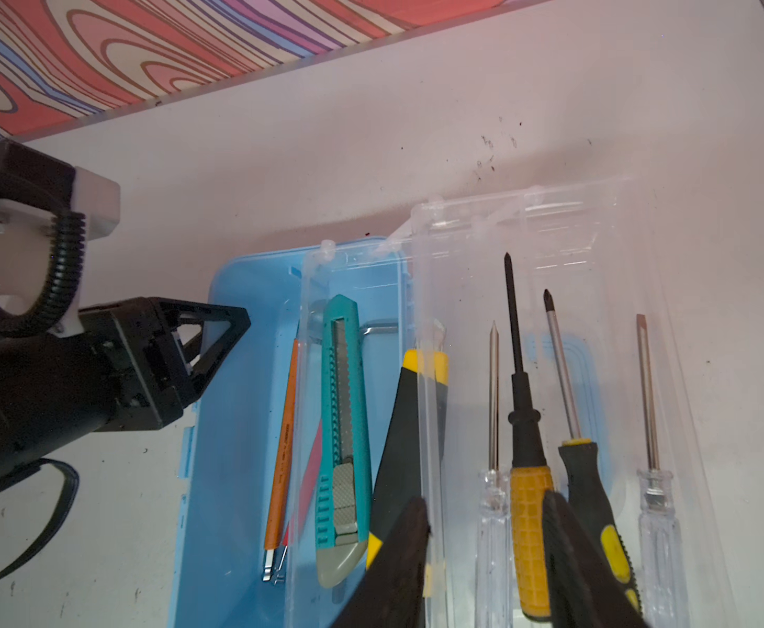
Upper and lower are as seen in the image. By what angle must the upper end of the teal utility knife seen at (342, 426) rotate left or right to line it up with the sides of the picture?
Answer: turn it right by 1 degree
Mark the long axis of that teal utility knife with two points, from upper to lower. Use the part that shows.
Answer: (340, 294) and (345, 583)
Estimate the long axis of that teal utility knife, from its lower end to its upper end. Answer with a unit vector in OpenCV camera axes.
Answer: [-0.05, -0.93, 0.36]
